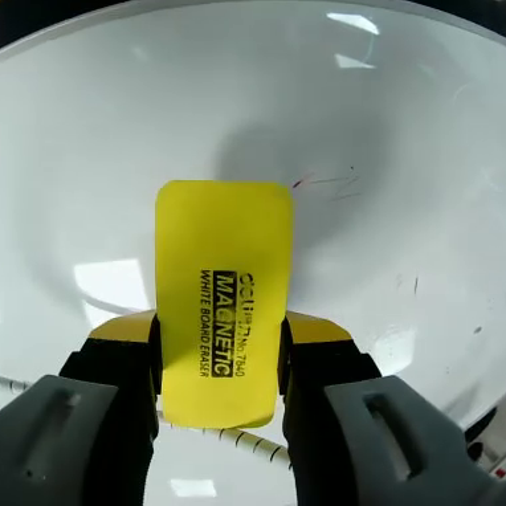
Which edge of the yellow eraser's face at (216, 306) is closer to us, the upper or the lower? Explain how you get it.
Normal (right, down, forward): x=0.15, y=0.16, z=-0.98
Result: upper
